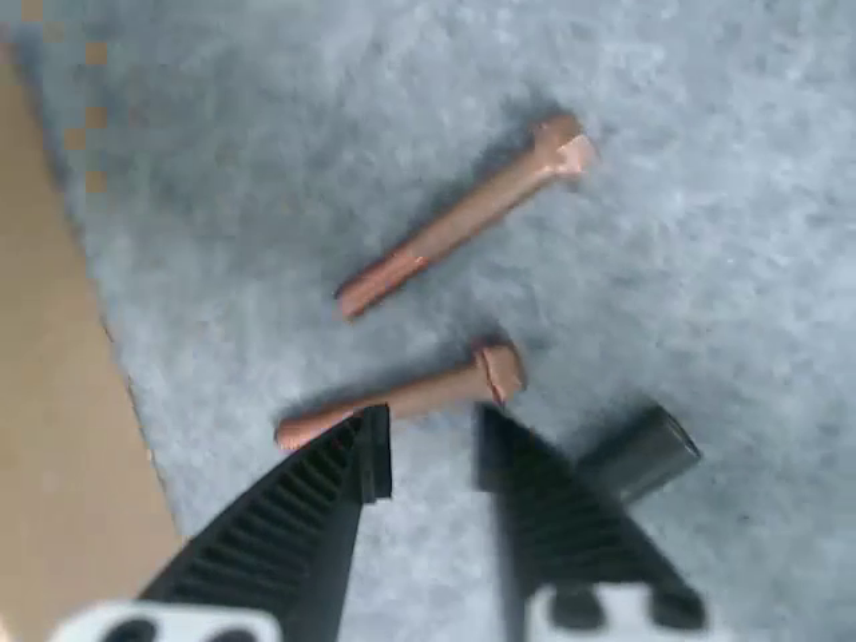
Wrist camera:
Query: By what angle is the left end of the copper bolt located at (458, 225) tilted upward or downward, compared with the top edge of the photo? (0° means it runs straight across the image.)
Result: 36 degrees down.
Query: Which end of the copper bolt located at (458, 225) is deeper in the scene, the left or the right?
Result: Left.
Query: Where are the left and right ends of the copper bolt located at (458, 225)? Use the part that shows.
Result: (340, 310) and (585, 133)
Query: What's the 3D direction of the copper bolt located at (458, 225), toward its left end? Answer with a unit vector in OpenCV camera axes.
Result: (-0.78, 0.51, 0.36)
